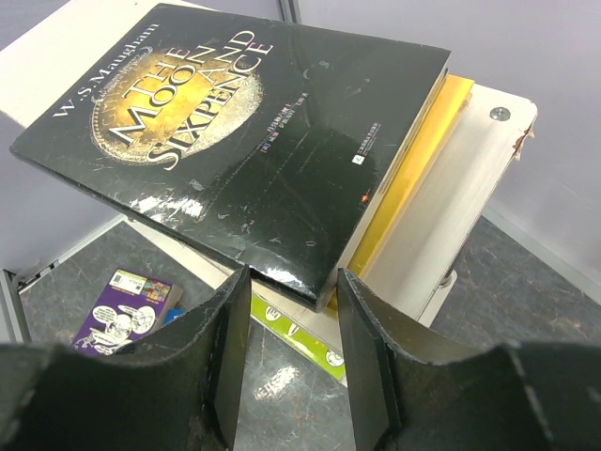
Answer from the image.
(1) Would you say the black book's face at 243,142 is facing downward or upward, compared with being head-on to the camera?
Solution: Up
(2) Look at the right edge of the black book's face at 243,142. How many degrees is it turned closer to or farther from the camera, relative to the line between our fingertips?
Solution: Closer by 10 degrees
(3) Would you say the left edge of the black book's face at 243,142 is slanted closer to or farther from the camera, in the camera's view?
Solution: Farther
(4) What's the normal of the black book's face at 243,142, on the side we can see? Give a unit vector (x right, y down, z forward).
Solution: [-0.18, -0.48, -0.86]
